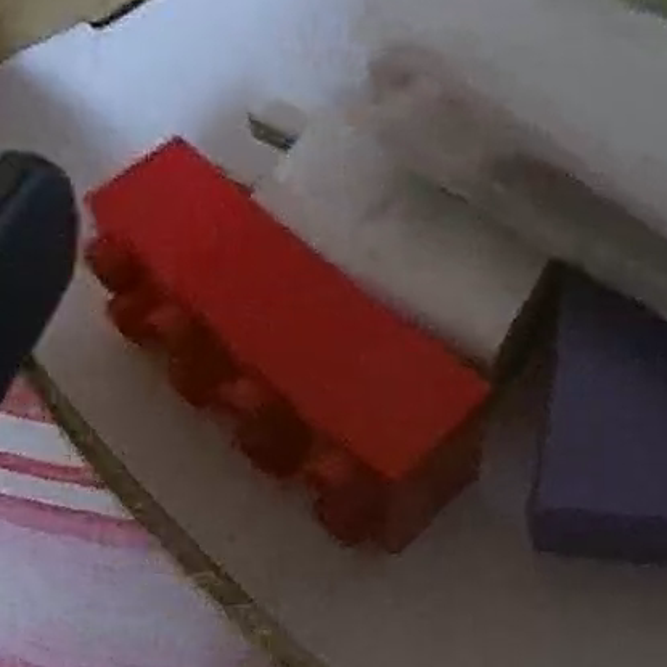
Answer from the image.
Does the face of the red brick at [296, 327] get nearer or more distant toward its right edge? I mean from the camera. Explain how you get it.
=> Normal (right, down, forward): [-0.10, -0.43, -0.90]
Result: Nearer
